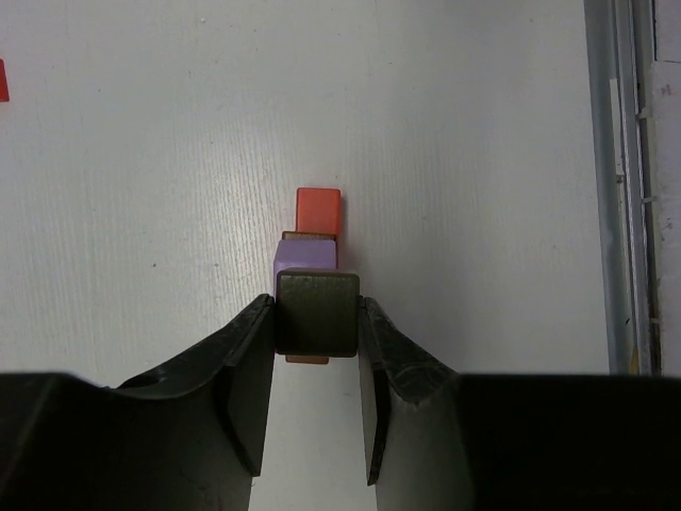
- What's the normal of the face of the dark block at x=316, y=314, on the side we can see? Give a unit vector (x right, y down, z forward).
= x=0.02, y=0.03, z=-1.00
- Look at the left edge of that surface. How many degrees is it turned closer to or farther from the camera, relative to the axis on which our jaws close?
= 0 degrees
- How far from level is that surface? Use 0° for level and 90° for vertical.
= 1 degree
